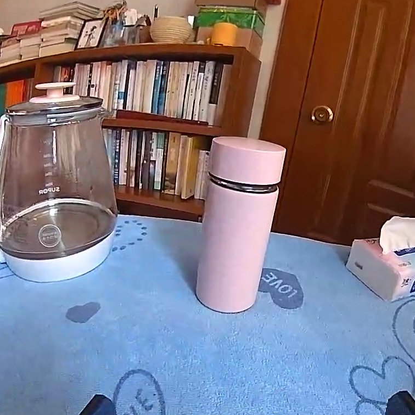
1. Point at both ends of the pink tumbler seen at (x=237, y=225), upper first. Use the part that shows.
(x=250, y=138) and (x=225, y=312)
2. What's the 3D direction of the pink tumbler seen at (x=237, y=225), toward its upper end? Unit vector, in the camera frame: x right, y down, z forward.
(0.09, -0.93, -0.35)
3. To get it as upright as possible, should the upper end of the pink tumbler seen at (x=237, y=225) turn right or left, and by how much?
turn it 2° right
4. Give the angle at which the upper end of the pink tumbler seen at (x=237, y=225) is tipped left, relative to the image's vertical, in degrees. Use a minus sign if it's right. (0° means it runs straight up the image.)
-8
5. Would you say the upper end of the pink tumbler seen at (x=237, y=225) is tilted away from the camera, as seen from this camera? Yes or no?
no
